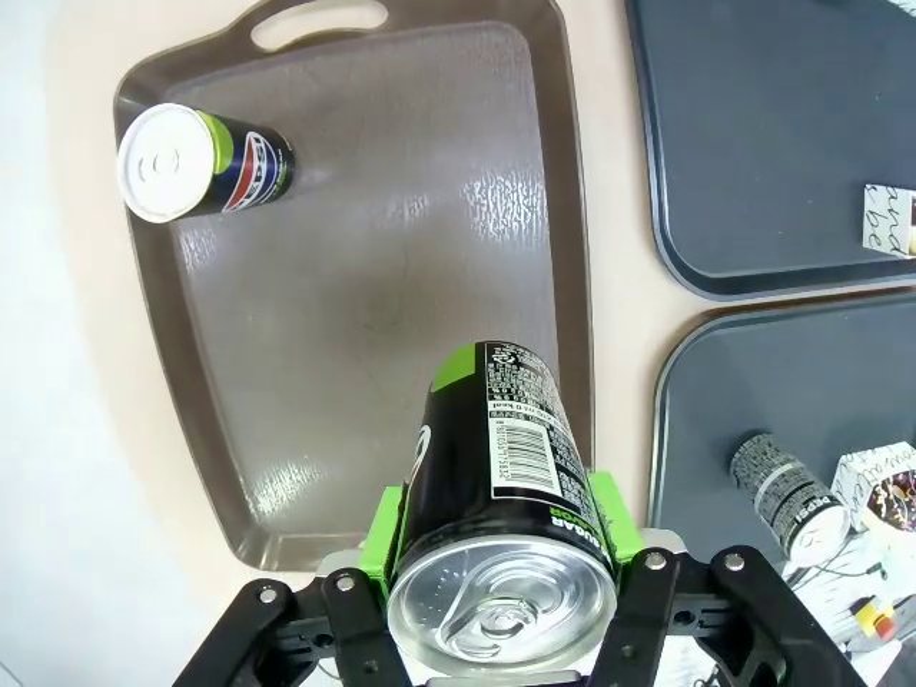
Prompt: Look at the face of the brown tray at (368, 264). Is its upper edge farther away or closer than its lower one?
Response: closer

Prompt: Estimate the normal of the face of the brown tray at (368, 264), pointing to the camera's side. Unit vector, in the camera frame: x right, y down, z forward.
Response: (0.02, 0.33, -0.95)

